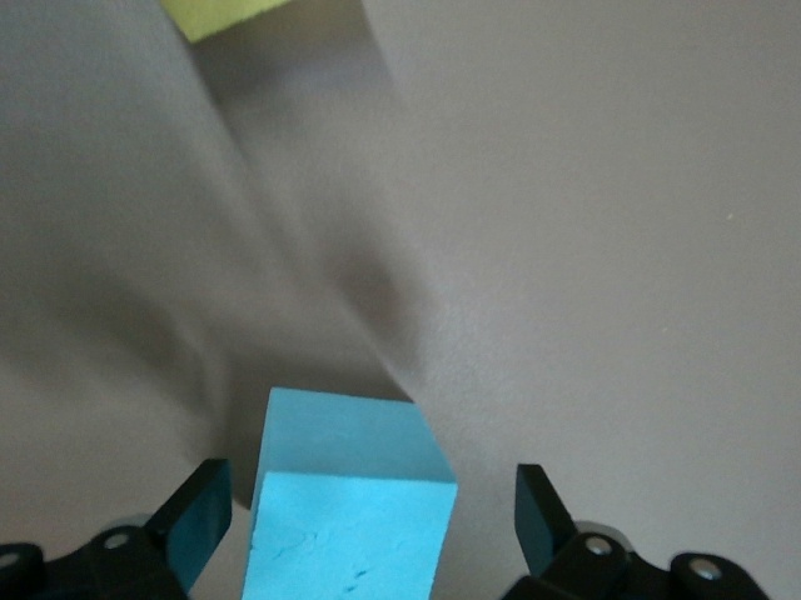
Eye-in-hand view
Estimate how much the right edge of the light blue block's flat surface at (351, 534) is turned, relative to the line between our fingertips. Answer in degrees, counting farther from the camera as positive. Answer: 13
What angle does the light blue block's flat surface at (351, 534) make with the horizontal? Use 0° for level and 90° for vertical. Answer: 1°
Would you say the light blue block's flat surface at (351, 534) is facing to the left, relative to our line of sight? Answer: No
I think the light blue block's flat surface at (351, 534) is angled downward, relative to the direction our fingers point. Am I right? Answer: Yes
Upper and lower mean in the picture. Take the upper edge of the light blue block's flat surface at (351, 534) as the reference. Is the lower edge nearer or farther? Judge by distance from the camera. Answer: Farther
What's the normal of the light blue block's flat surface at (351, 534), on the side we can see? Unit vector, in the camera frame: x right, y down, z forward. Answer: (0.21, 0.22, -0.95)
